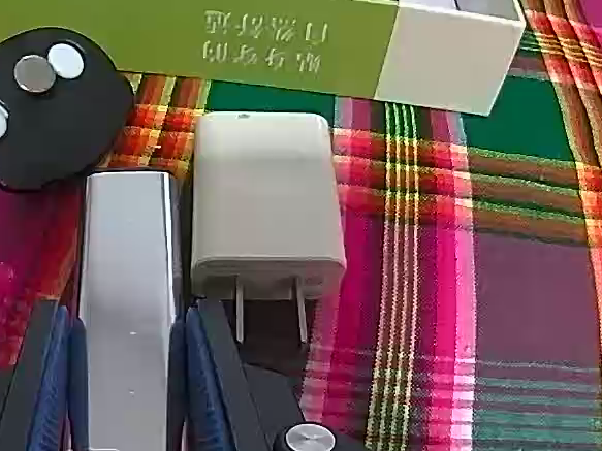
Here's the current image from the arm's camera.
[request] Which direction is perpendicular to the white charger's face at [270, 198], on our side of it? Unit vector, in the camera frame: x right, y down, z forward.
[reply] (0.13, -0.51, -0.85)
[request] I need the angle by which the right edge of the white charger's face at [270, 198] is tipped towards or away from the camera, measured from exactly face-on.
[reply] 6 deg away from the camera.
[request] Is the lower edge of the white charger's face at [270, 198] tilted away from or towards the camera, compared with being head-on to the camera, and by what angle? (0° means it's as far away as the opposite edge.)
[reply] 33 deg towards the camera.
